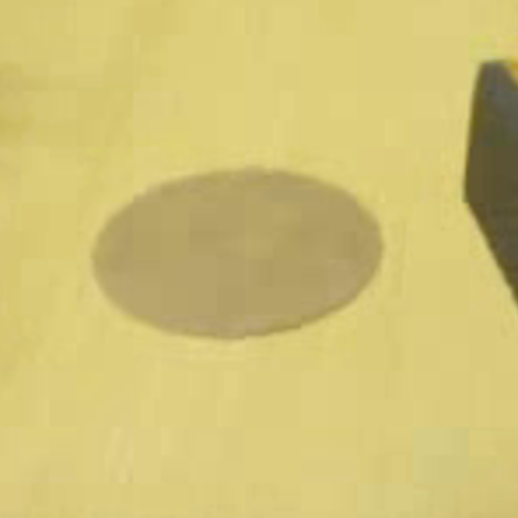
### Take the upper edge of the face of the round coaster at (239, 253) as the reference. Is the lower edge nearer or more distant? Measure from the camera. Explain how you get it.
Normal (right, down, forward): x=-0.09, y=-0.66, z=-0.74
Result: Nearer

